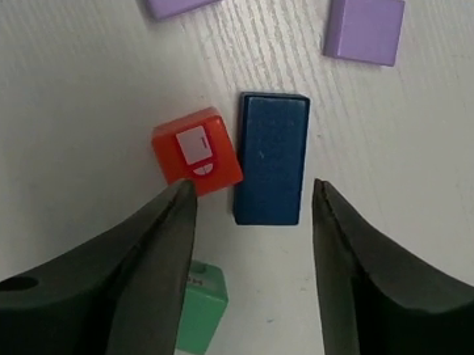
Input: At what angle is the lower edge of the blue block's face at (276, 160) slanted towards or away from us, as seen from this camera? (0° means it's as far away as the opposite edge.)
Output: 13 degrees away
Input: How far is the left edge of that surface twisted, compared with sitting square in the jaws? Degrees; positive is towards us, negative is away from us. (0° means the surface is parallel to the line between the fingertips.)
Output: 11
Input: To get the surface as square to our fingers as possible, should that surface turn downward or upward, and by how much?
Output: turn it 41 degrees down
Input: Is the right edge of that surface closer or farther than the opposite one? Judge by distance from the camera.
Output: farther
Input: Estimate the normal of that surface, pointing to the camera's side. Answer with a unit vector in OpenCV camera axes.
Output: [0.12, 0.25, -0.96]
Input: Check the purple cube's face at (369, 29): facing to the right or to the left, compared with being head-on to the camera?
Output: right
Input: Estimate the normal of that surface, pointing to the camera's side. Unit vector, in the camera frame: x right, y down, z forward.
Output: [0.10, 0.26, -0.96]
